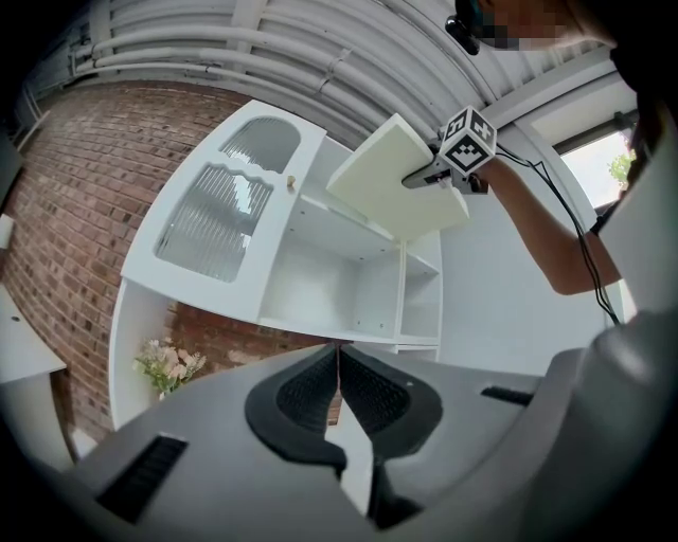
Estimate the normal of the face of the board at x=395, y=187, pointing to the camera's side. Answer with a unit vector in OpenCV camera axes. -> x=-0.14, y=0.91, z=-0.38
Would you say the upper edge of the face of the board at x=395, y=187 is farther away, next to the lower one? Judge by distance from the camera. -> No
